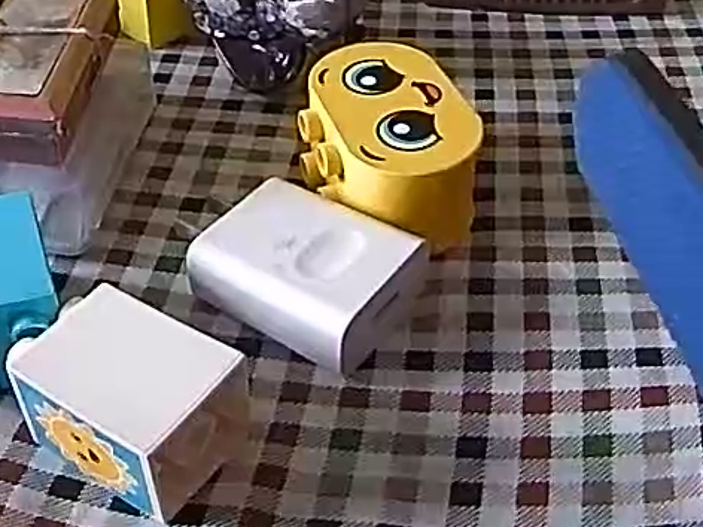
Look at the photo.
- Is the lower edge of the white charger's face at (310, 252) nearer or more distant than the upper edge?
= nearer
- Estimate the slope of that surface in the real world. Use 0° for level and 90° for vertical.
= 3 degrees
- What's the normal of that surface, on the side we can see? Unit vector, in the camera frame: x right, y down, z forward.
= (-0.02, -0.69, -0.72)
